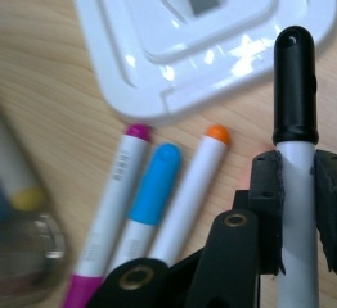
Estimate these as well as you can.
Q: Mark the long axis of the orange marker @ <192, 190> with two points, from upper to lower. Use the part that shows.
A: <222, 126> and <160, 262>
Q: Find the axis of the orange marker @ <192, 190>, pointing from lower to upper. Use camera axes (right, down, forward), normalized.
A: [0.42, -0.91, 0.05]
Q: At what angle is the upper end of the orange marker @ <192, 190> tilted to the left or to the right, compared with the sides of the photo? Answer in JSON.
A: {"direction": "right", "degrees": 24}
